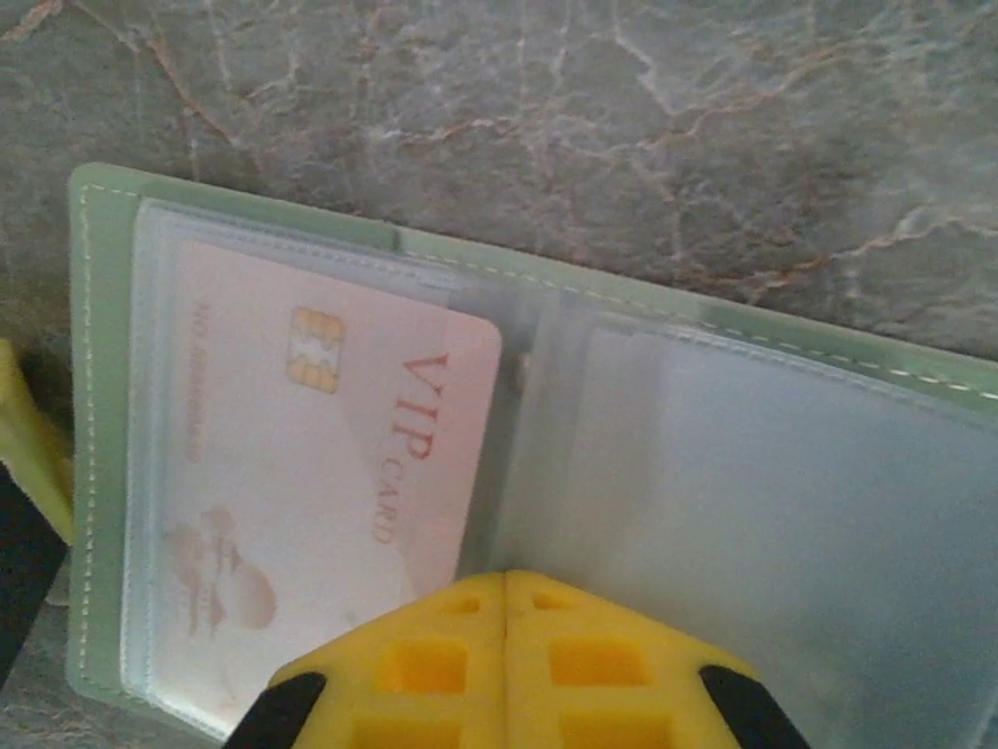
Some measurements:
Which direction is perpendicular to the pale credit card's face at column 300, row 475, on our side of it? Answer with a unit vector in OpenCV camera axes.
[-0.31, 0.16, -0.94]

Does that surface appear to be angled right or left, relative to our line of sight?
Left.

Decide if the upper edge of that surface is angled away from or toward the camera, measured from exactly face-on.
Toward the camera.

